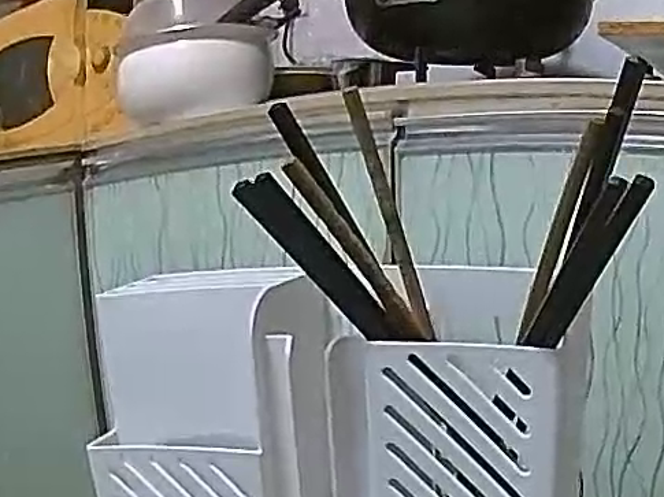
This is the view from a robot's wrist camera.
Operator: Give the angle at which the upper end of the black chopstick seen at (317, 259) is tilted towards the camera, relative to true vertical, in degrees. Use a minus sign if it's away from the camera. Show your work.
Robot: Ends: upper (244, 177); lower (390, 342)
Axis, lower to upper (right, down, forward): [-0.62, -0.74, -0.27]
Up: [-0.04, -1.00, -0.09]
Result: 14
